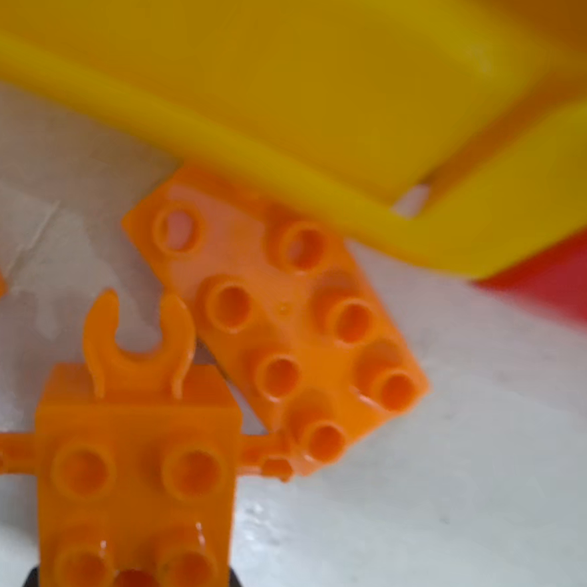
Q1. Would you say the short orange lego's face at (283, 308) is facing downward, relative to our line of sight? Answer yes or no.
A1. yes

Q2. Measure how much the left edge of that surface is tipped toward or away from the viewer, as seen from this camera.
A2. toward the viewer by 21 degrees

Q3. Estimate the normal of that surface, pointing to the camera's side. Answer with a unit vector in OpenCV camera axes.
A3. (0.37, 0.11, -0.92)

